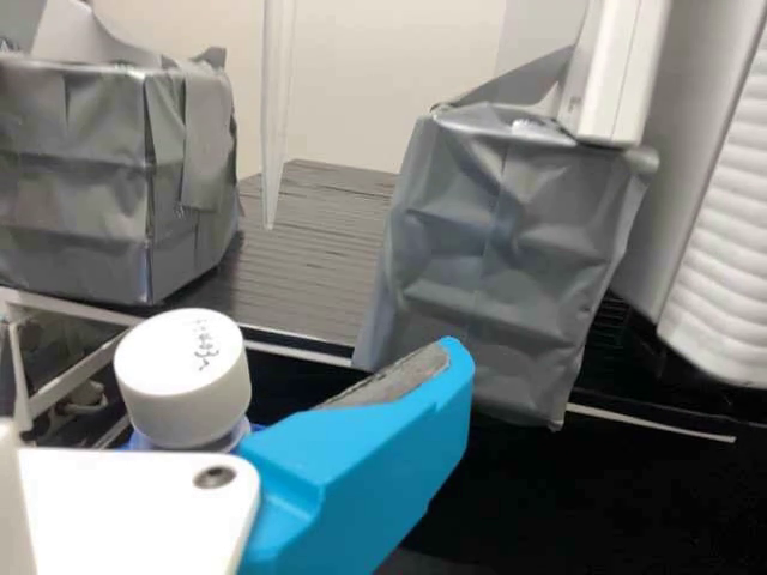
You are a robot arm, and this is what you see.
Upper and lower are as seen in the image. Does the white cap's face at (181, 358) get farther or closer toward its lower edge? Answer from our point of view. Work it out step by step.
Normal (right, down, forward): x=0.06, y=-0.75, z=-0.66
Result: Closer

